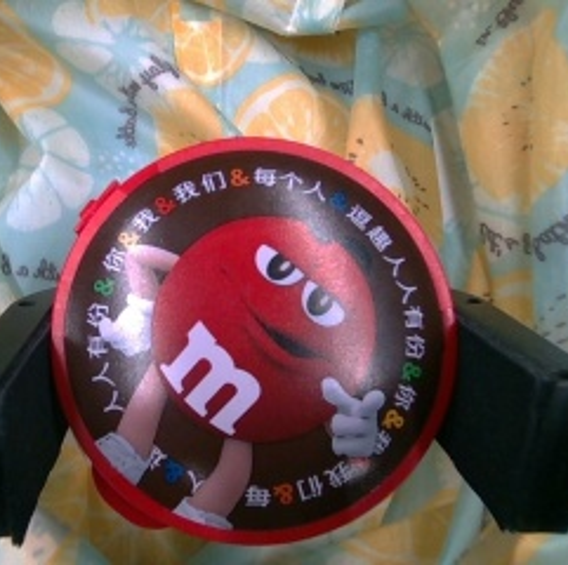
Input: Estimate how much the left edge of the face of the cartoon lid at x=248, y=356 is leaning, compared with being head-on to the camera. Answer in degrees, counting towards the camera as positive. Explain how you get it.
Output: Normal (right, down, forward): (0.17, 0.01, -0.99)
Result: 6
